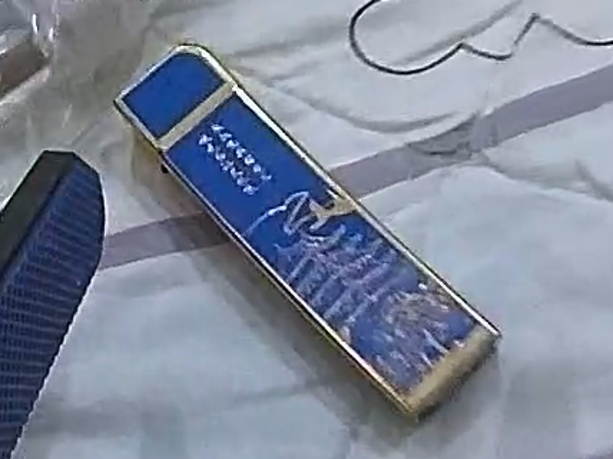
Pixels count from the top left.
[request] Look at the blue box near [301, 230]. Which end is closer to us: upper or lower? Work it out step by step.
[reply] Ends: lower [458, 384]; upper [151, 67]
Axis, upper to lower (right, down, forward): (0.66, 0.69, -0.29)
Result: lower
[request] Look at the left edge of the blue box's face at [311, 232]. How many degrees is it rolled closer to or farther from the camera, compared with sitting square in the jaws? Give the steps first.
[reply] Normal (right, down, forward): (-0.15, -0.25, -0.95)
Line between the fingertips: (1.00, 0.01, -0.07)
Result: farther by 5°
